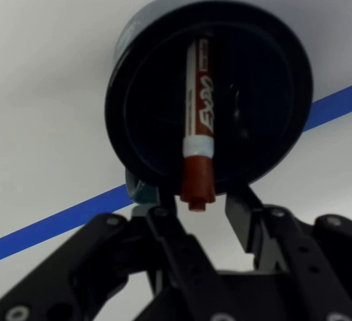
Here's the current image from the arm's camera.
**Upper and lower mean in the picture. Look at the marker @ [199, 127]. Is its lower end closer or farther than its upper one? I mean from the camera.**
Closer

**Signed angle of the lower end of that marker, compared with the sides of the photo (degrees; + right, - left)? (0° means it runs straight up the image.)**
-2

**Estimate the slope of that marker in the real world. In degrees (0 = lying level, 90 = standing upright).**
46 degrees

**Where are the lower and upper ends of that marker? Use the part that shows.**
[197, 211] and [202, 38]

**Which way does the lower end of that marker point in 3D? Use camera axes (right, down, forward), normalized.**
[-0.05, 0.96, -0.27]

